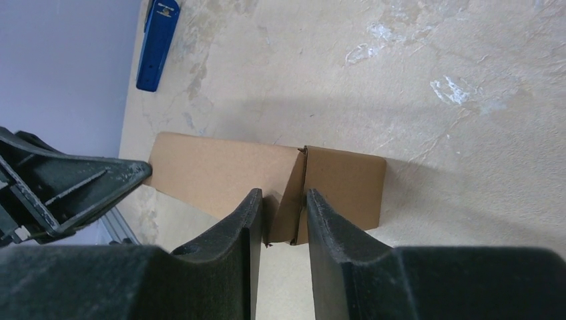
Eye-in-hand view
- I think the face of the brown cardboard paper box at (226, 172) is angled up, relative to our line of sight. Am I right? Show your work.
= Normal (right, down, forward): (-0.67, -0.26, -0.69)
Result: yes
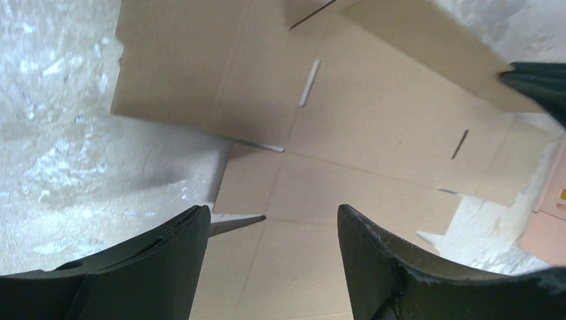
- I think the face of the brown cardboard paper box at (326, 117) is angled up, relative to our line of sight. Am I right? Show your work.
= Normal (right, down, forward): (0.41, 0.34, -0.85)
Result: no
